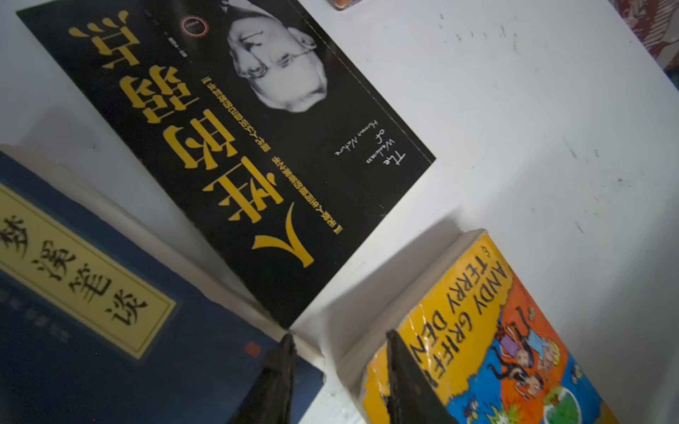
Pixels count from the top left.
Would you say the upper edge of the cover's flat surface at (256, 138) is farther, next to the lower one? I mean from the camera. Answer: Yes.
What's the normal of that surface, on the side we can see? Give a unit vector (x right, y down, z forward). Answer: (0.22, -0.25, -0.94)
